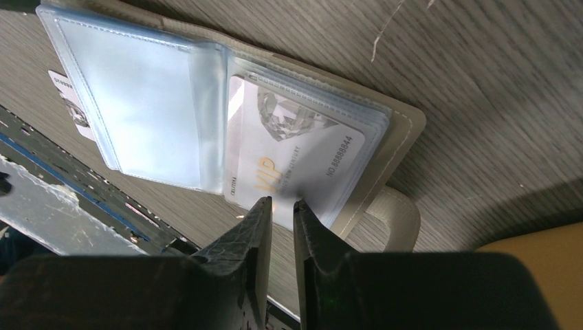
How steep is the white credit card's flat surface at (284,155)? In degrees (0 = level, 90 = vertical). 3°.
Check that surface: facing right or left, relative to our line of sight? Left.
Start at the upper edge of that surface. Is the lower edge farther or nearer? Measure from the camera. Farther.
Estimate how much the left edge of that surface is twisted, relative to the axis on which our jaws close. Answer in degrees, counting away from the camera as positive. 20
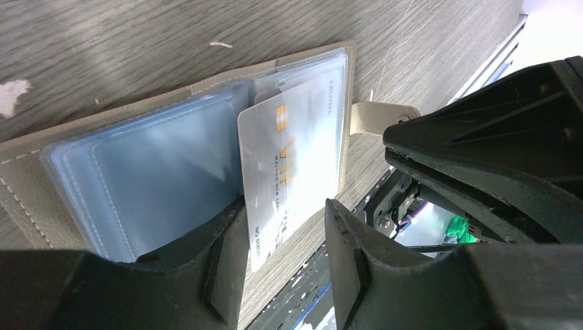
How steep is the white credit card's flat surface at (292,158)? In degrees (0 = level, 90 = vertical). 5°.
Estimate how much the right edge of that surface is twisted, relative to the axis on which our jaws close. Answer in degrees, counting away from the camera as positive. 49
